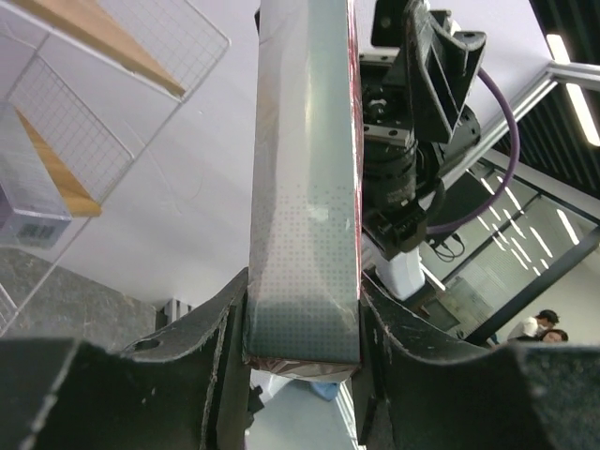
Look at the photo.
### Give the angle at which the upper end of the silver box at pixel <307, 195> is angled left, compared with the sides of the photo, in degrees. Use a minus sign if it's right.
0

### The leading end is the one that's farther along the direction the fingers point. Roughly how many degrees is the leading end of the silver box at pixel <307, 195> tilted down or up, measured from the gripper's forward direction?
19 degrees up

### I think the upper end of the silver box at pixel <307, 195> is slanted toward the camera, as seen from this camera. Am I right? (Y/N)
N

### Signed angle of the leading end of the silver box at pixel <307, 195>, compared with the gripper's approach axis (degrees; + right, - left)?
0

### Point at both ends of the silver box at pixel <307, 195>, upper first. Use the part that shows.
<307, 0> and <307, 377>

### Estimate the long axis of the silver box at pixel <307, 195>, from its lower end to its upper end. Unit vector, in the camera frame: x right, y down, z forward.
x=0.01, y=-0.94, z=0.35

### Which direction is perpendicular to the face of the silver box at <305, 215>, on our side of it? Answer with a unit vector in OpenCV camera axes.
x=-0.12, y=-0.34, z=-0.93

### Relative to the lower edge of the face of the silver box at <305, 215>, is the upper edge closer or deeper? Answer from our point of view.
deeper

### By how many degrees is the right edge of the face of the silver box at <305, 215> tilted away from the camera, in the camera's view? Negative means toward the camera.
-7

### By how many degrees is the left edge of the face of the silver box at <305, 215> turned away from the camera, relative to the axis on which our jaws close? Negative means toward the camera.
6

